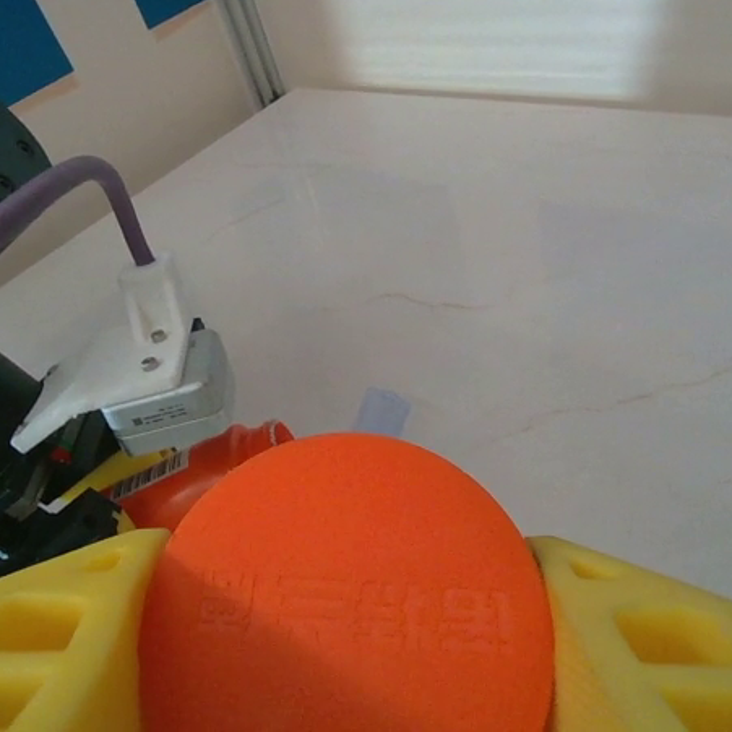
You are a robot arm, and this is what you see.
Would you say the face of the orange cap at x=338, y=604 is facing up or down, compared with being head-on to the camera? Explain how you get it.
Normal (right, down, forward): (0.02, -0.49, -0.87)
Result: Up.
